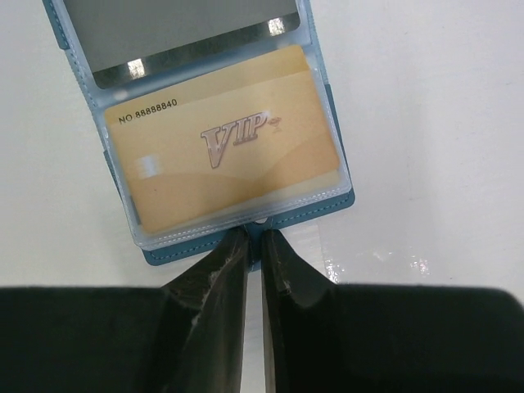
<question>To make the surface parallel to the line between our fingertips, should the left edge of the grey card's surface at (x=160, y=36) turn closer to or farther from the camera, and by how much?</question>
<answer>Turn it farther from the camera by 4°</answer>
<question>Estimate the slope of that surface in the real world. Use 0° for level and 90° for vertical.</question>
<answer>4°</answer>
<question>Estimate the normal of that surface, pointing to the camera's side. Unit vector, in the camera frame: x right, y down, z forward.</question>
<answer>[0.07, 0.18, -0.98]</answer>
